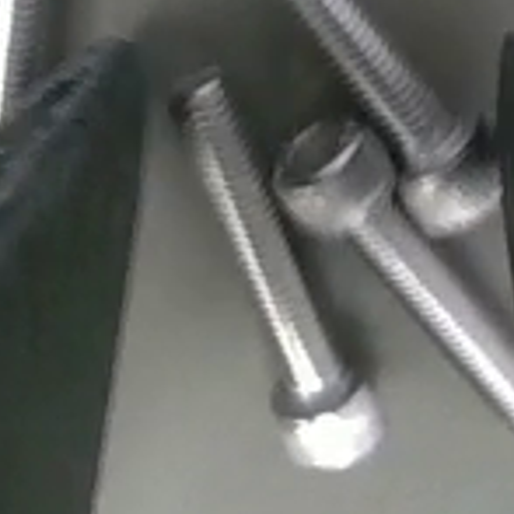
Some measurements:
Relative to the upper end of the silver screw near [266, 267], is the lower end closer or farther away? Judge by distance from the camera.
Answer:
farther away
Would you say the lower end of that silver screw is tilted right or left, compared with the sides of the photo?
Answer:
right
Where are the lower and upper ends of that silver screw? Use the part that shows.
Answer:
[348, 468] and [190, 77]
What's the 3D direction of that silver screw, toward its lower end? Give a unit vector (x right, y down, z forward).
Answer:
[0.35, 0.82, 0.45]
